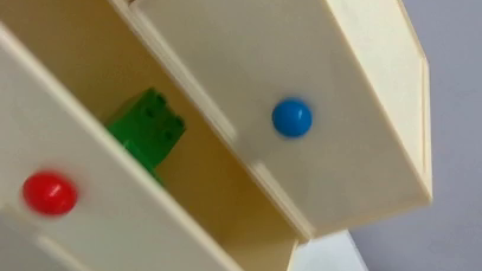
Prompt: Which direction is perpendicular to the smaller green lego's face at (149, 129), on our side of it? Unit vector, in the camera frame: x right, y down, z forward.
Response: (0.76, -0.33, -0.56)

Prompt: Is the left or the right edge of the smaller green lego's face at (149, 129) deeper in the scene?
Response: The right edge

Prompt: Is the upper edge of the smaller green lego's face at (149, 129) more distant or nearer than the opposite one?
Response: More distant

